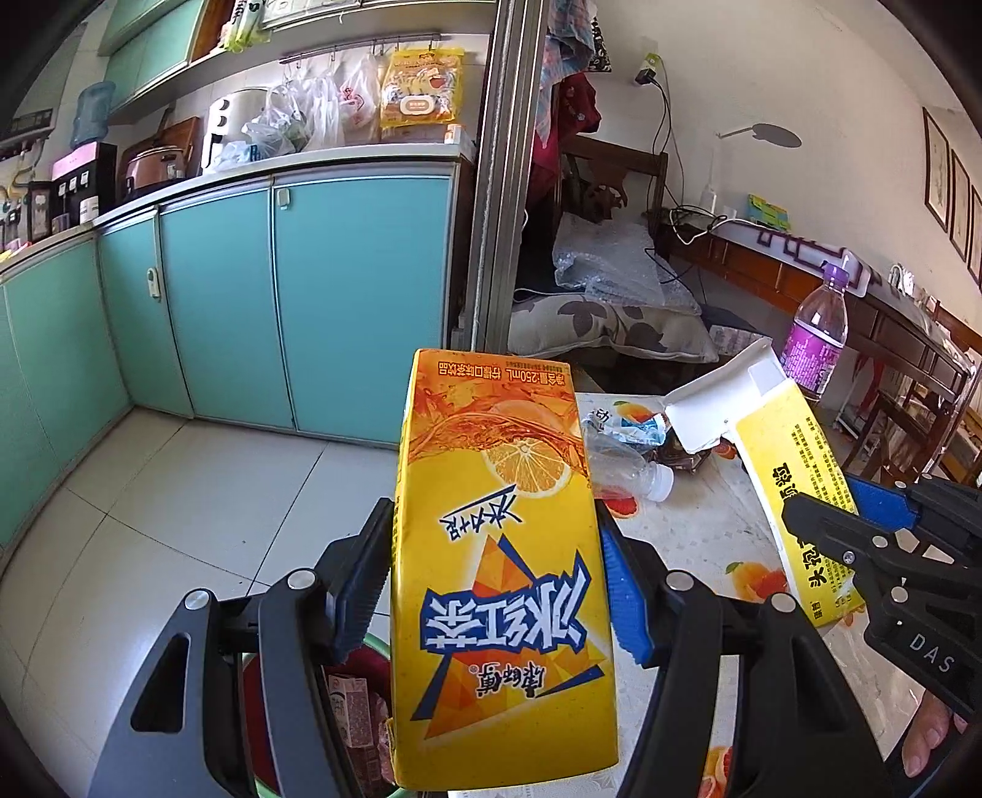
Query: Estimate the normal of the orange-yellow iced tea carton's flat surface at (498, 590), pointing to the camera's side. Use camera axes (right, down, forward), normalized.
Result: x=0.15, y=-0.64, z=-0.76
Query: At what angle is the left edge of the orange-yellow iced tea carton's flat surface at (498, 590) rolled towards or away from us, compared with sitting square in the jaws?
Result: 8° towards us.
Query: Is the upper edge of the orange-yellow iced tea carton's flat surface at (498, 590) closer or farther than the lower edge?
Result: Farther.
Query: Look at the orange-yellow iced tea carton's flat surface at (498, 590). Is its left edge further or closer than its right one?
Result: Closer.
